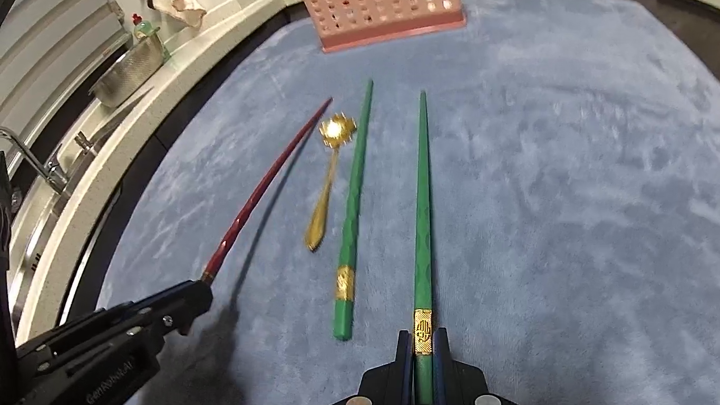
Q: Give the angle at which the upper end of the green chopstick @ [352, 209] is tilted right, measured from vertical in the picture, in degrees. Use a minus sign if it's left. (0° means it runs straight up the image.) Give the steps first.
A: Ends: upper [371, 79]; lower [342, 340]
Result: 6
